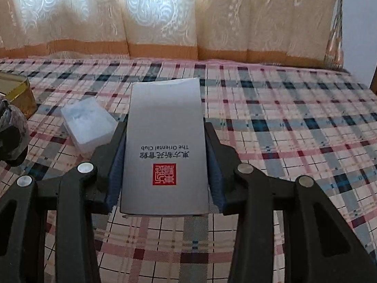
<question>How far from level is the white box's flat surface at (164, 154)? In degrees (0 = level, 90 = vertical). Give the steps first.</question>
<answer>Normal (right, down, forward): [0.01, -0.35, -0.94]
Up: [0.06, -0.70, -0.71]
Result: 24 degrees</answer>
